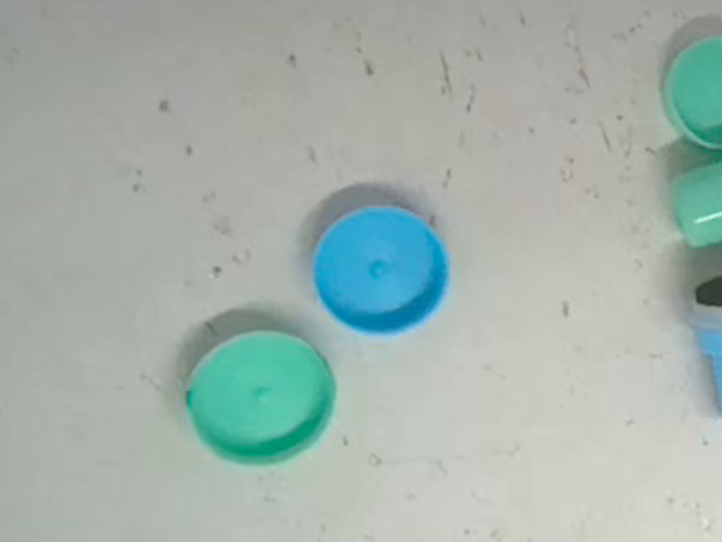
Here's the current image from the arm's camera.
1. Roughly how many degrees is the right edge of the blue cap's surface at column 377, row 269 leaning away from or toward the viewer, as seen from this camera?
away from the viewer by 3°
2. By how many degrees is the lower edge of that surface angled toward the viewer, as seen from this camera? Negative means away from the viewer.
-4
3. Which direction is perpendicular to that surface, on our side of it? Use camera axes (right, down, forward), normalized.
[0.03, 0.07, -1.00]
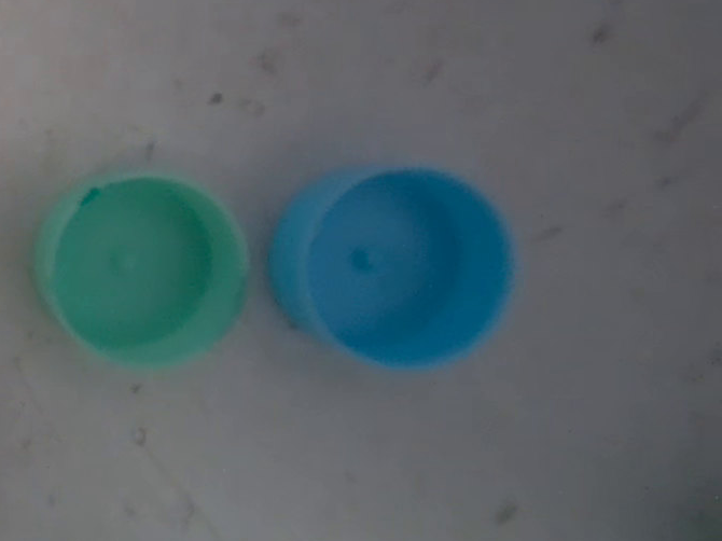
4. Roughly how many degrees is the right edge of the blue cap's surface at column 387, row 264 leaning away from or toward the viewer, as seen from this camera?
away from the viewer by 31°
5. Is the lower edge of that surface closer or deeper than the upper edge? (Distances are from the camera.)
deeper
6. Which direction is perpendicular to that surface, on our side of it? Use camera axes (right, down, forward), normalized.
[0.49, 0.16, -0.86]
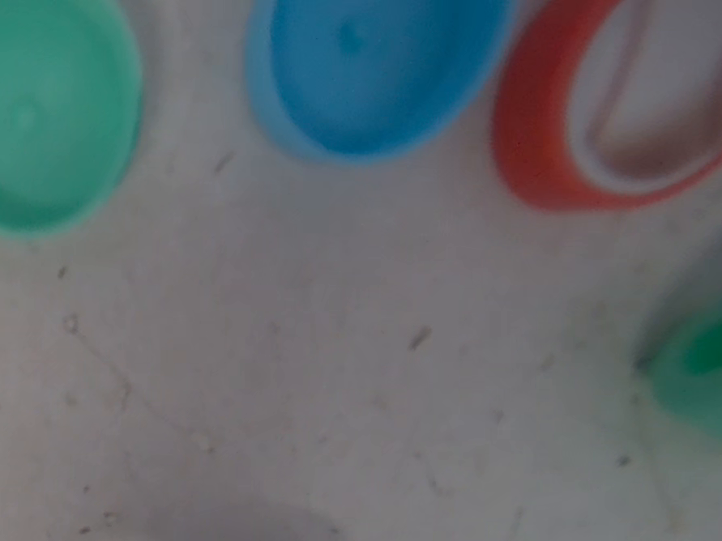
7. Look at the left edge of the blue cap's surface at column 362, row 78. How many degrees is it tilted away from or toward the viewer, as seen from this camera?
toward the viewer by 20°
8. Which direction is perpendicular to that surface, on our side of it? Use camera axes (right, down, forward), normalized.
[0.37, 0.13, -0.92]
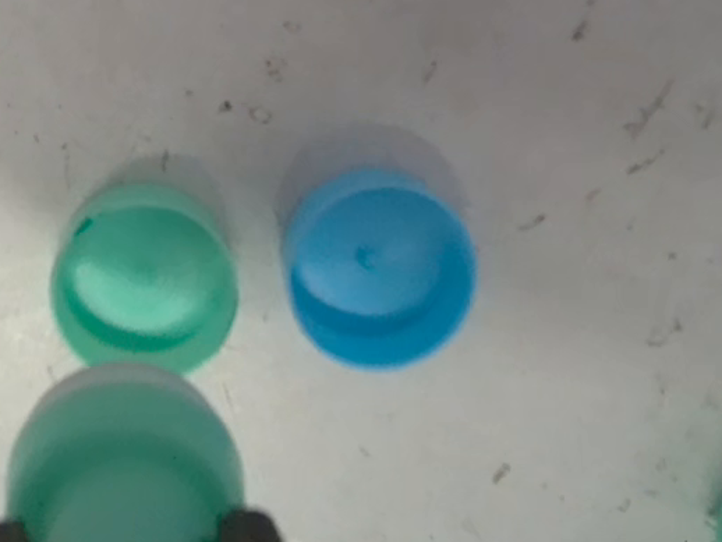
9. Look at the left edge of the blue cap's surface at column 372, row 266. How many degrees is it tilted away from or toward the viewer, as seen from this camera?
toward the viewer by 9°
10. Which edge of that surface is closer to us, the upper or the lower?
the upper edge
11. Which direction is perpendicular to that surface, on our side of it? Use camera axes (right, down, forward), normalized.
[0.12, 0.47, -0.88]
